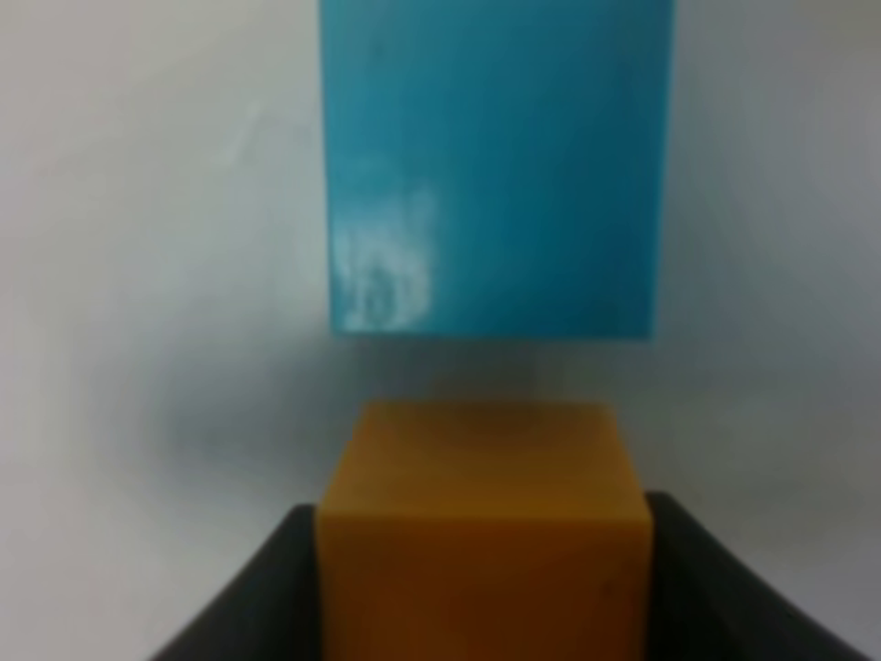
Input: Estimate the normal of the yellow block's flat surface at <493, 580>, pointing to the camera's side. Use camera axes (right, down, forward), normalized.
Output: x=-0.05, y=0.18, z=-0.98
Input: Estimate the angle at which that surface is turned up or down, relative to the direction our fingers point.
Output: 12 degrees up.
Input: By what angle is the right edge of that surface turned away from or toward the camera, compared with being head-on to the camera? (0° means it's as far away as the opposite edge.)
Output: 0 degrees.
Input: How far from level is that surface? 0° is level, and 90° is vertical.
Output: 2 degrees.
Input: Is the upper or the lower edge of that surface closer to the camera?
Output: Upper.
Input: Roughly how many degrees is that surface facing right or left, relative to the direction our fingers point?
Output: 4 degrees left.
